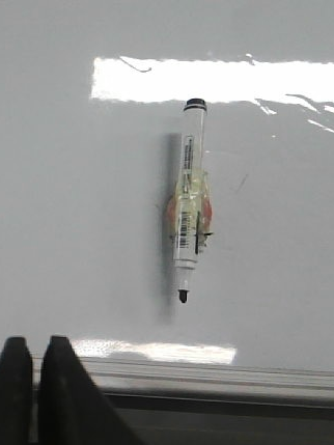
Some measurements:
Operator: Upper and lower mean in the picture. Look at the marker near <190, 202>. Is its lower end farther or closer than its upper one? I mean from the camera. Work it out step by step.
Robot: Ends: lower <185, 302>; upper <195, 98>
Axis, upper to lower (right, down, forward): (-0.05, 0.97, -0.23)
Result: closer
